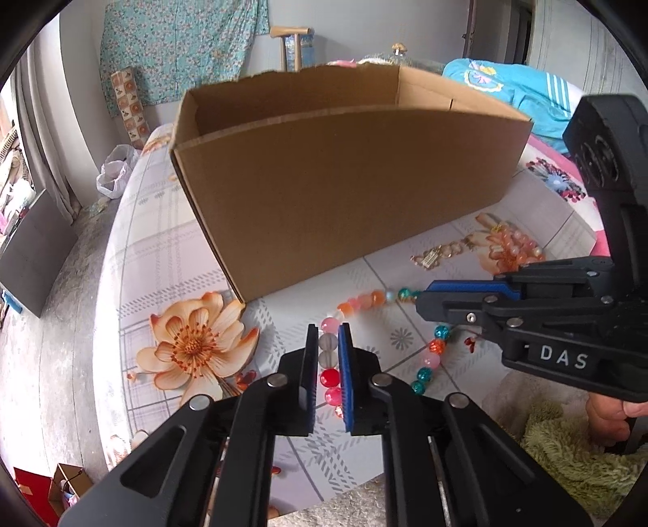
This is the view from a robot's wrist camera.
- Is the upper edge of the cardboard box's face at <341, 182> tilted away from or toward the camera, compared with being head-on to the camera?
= Toward
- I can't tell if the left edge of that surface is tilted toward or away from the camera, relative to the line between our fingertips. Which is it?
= Toward
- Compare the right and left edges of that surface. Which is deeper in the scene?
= Right
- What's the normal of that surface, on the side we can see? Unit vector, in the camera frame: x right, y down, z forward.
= [0.43, 0.73, -0.54]
